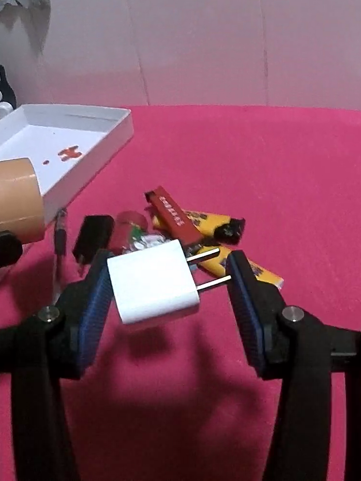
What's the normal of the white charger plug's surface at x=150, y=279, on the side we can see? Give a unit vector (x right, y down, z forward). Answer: [-0.08, -0.48, -0.87]
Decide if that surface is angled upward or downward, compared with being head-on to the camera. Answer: Upward.
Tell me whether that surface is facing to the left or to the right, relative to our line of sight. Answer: To the left.
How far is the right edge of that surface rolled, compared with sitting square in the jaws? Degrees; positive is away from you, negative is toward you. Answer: -7
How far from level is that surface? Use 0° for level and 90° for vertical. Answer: 12 deg.
